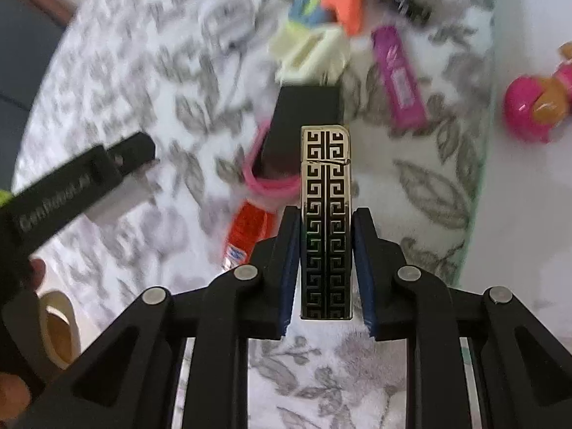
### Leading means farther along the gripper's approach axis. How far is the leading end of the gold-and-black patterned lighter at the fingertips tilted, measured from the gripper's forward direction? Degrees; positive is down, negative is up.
-57

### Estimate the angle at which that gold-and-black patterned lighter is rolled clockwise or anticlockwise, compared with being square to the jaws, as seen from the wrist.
1° anticlockwise.

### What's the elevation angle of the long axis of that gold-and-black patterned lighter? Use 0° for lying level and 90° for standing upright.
1°.

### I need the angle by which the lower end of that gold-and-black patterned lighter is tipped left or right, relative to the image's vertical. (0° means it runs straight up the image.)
1° right.

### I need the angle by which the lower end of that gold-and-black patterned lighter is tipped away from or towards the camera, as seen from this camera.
2° towards the camera.

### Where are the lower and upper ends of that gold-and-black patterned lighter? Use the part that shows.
column 327, row 319 and column 324, row 125

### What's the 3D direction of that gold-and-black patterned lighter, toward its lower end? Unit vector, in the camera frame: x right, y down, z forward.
[-0.01, 1.00, -0.06]

